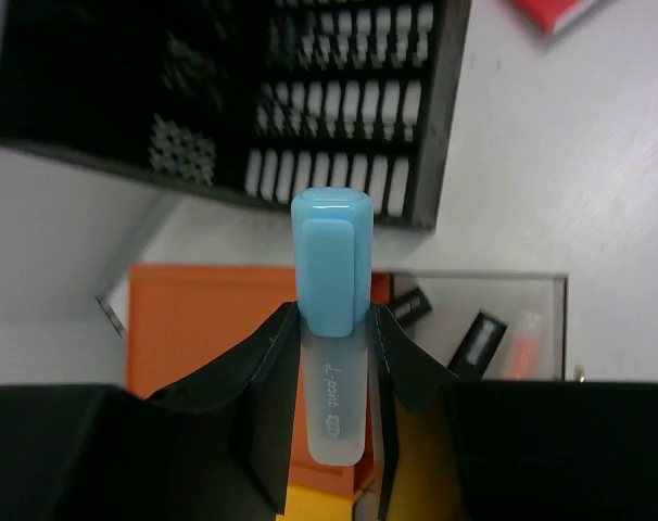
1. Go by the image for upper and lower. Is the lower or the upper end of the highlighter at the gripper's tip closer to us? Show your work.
Ends: lower (333,465); upper (335,188)
Axis, upper to lower (right, down, forward): x=0.00, y=0.88, z=0.47
Result: upper
